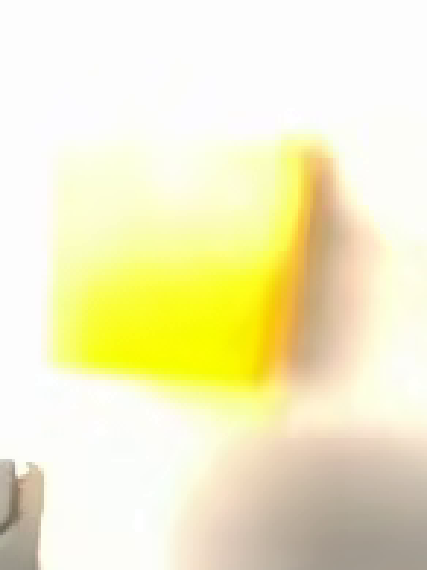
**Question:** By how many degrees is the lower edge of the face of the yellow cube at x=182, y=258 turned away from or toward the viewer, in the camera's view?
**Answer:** 8 deg away from the viewer

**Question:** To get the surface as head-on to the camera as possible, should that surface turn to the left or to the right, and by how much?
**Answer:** Turn it 8 deg to the right

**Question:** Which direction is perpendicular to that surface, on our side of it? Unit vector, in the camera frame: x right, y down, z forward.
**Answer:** x=-0.11, y=0.15, z=-0.98

